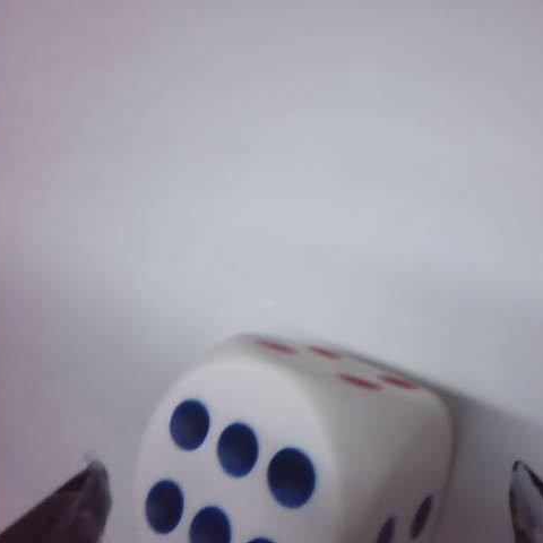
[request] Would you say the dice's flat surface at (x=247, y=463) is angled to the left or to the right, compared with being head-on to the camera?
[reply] to the left
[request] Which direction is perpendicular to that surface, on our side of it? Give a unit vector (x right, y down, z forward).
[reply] (-0.58, -0.28, -0.76)
